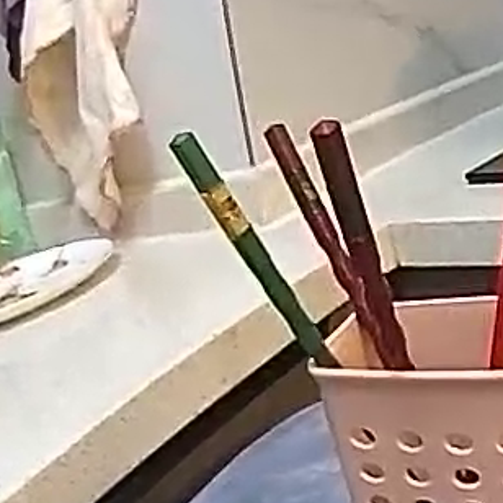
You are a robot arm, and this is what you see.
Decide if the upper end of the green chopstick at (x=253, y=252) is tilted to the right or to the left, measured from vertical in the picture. to the left
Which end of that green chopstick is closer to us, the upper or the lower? the upper end
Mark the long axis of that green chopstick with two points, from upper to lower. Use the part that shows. (x=178, y=135) and (x=331, y=369)
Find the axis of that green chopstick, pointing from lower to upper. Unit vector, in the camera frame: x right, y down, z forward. x=-0.53, y=-0.77, z=-0.35
